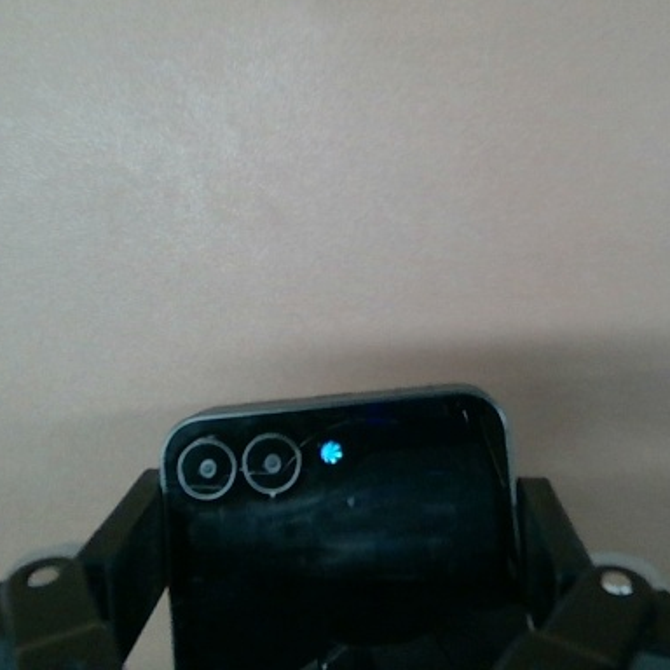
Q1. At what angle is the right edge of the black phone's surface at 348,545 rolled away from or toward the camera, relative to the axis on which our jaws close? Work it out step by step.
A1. Normal (right, down, forward): x=-0.06, y=0.05, z=-1.00
Line between the fingertips: x=1.00, y=-0.01, z=-0.09
Result: away by 1 degree

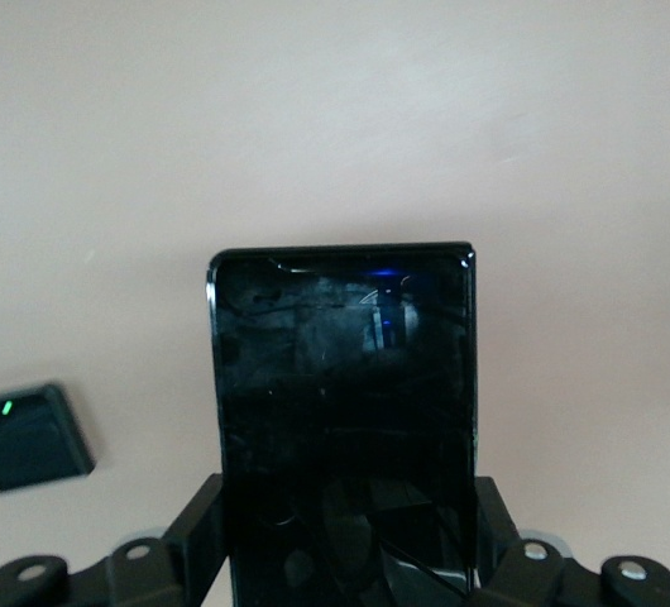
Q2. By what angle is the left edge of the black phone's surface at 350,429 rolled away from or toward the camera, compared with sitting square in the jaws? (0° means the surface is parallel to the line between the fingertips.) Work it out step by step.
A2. Normal (right, down, forward): x=-0.08, y=0.12, z=-0.99
Line between the fingertips: x=0.99, y=-0.02, z=-0.10
Result: toward by 1 degree

